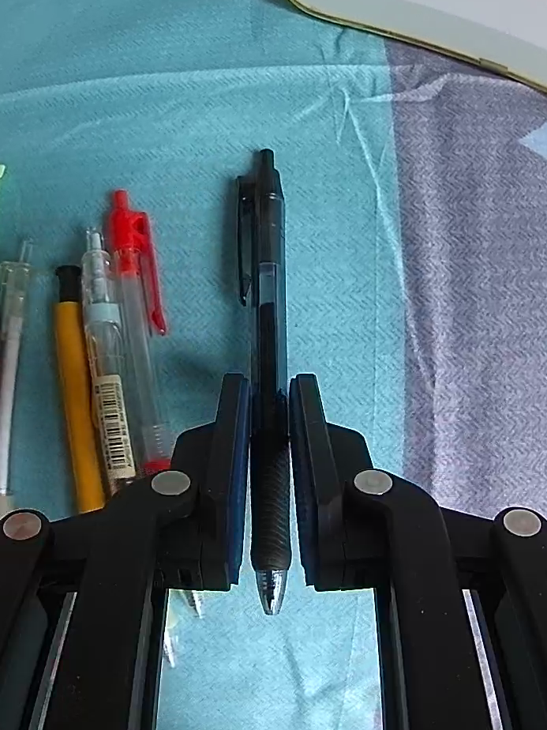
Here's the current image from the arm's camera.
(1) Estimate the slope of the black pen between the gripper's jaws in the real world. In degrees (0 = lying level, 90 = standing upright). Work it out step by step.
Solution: Ends: lower [277, 614]; upper [258, 149]
Axis, upper to lower (right, down, forward): (0.04, 0.96, -0.28)
Up: (-0.09, -0.14, -0.99)
Result: 8 degrees
